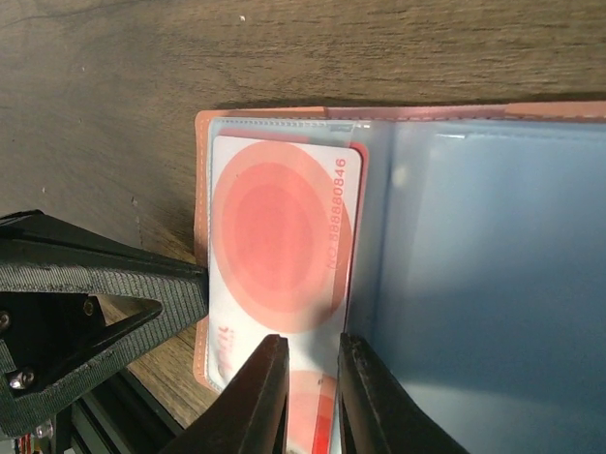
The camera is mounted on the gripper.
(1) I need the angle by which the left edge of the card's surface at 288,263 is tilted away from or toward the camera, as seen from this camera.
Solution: 44° away
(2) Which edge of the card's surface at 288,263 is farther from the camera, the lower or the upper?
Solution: lower
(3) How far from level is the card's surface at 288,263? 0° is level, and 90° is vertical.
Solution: 1°
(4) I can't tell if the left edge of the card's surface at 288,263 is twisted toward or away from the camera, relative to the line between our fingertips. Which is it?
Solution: away
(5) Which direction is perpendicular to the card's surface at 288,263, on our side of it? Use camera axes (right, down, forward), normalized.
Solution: [-0.65, 0.10, -0.75]
